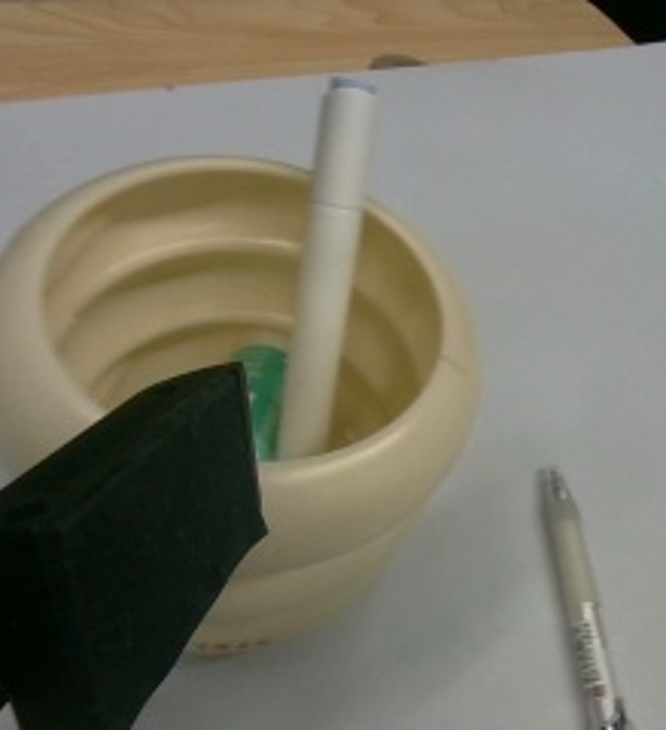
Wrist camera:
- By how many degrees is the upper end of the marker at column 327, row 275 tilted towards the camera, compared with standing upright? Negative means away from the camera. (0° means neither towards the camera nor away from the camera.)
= -35
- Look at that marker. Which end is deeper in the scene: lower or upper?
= lower
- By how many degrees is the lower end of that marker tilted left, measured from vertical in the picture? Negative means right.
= 8
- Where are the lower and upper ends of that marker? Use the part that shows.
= column 300, row 459 and column 355, row 81
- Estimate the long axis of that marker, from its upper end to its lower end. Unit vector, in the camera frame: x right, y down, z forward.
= (-0.14, 0.93, 0.34)
